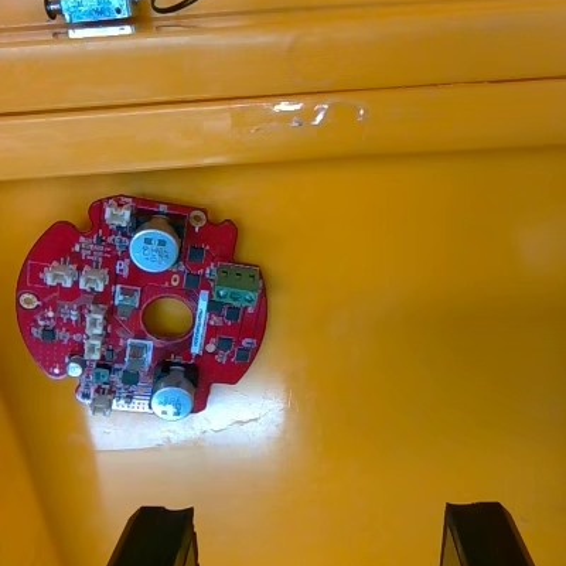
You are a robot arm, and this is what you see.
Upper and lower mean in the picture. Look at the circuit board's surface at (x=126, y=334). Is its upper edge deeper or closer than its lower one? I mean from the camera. Closer.
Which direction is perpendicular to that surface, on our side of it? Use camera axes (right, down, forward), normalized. (0.08, 0.42, -0.90)
